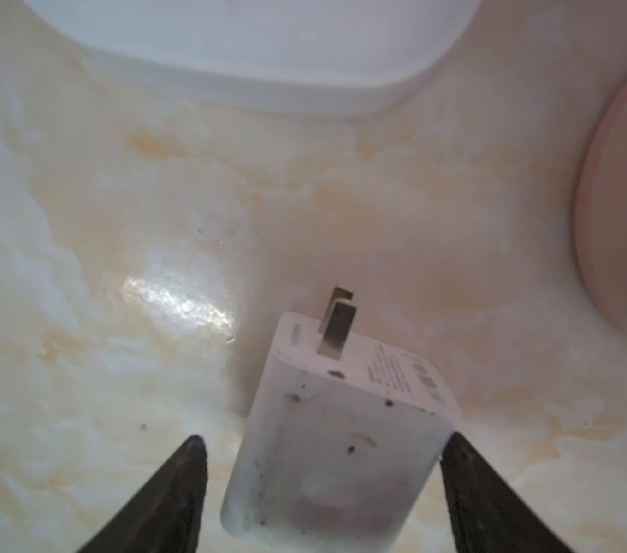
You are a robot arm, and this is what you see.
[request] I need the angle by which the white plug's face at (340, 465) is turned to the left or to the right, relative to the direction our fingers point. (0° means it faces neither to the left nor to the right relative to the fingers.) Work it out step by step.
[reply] Normal (right, down, forward): [-0.02, 0.26, -0.96]
Fingers: [0.02, -0.45, 0.89]
Result: 0 degrees.
